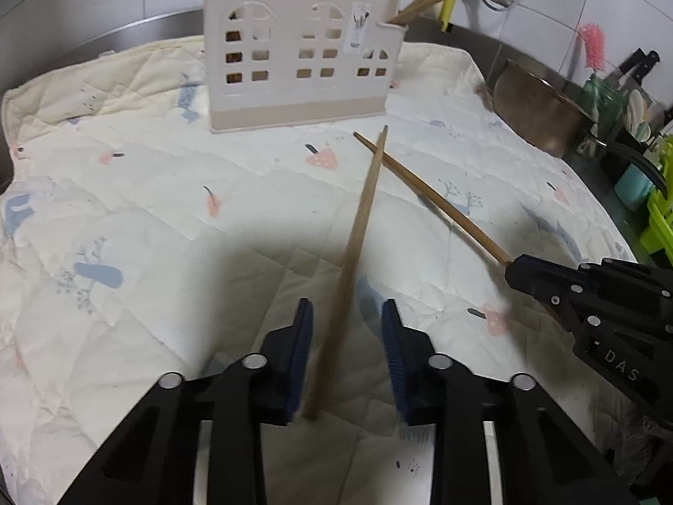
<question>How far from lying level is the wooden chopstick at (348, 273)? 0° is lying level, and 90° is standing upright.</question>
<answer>0 degrees.</answer>
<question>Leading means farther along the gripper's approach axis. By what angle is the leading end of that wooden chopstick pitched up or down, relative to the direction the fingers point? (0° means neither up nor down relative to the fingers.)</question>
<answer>34 degrees up.</answer>
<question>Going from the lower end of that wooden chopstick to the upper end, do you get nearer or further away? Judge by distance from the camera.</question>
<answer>Further away.</answer>
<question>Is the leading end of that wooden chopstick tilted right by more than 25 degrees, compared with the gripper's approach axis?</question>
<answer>No.</answer>
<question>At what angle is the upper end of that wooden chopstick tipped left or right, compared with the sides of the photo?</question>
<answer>14 degrees right.</answer>
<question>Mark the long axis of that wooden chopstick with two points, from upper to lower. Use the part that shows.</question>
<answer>(384, 125) and (311, 419)</answer>
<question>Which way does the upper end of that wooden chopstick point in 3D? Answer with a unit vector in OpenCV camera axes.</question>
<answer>(0.23, -0.78, 0.58)</answer>
